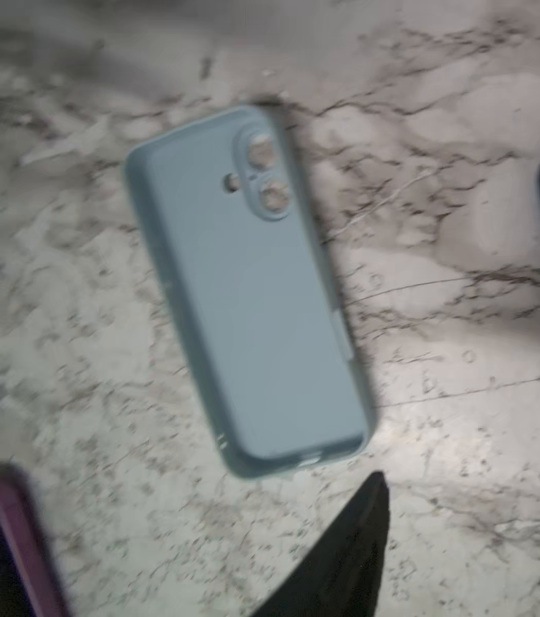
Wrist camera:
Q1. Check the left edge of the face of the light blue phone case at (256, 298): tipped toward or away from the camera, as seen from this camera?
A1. Away from the camera.

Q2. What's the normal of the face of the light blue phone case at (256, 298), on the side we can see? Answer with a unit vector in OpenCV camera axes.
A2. x=-0.56, y=0.15, z=-0.82

